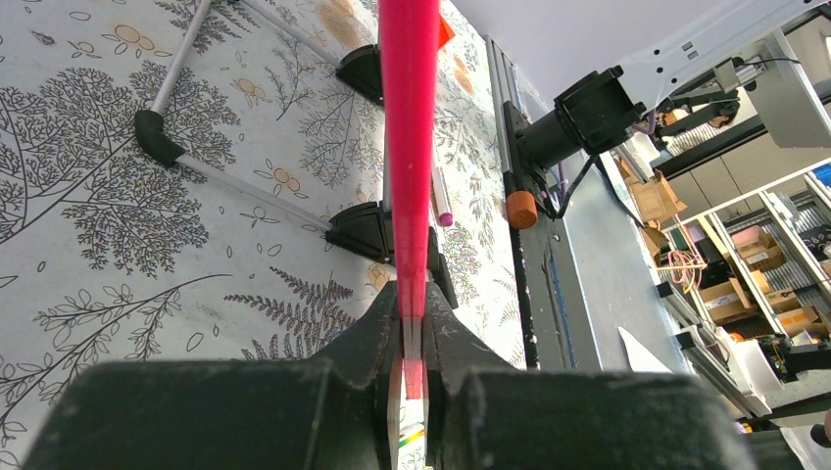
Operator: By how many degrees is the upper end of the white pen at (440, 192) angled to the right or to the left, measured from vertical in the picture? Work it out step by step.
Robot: Ends: upper (433, 157); lower (447, 227)
Result: to the left by 11 degrees
